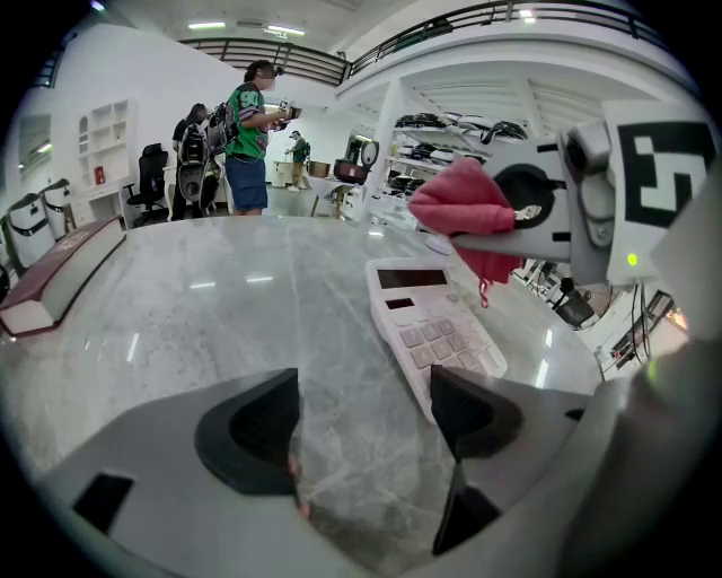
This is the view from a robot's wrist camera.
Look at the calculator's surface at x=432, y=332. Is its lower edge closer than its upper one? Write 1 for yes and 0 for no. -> 1
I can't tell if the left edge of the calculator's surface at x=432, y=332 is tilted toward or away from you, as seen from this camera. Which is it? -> Toward
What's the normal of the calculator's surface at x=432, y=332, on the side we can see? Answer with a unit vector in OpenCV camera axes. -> [0.26, -0.65, -0.72]
